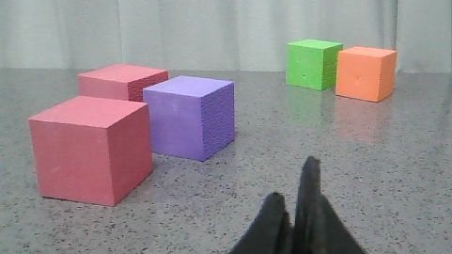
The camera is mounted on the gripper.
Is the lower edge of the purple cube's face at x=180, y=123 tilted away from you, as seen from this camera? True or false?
true
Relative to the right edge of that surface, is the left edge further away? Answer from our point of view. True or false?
true
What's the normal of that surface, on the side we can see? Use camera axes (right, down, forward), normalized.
(-0.46, 0.32, -0.83)
